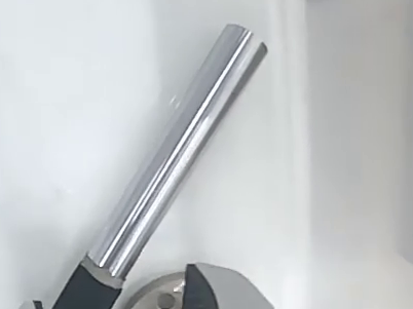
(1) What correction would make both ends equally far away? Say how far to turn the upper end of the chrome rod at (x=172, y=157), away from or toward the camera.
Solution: Turn it toward the camera by 3°
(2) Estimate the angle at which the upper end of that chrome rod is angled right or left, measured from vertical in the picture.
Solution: Right by 31°
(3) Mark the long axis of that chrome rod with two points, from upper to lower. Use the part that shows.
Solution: (x=248, y=29) and (x=103, y=274)
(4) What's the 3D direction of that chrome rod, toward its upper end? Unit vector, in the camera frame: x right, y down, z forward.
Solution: (0.51, -0.85, 0.08)
